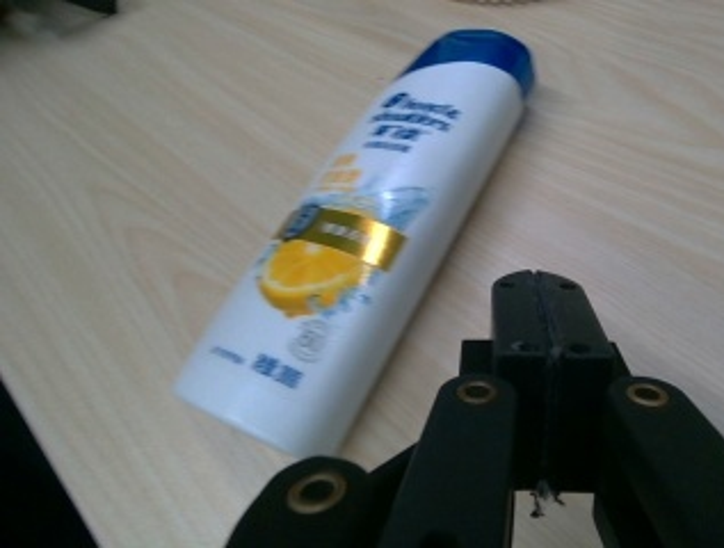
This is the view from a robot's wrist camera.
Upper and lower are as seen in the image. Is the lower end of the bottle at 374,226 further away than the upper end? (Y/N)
N
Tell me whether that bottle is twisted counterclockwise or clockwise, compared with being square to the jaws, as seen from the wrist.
CW.
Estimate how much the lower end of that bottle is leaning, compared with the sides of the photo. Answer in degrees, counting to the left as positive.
32
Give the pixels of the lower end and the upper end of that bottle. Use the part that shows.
249,432 and 498,26
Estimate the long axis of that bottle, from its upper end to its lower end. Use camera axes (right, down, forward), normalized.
[-0.48, 0.83, -0.27]
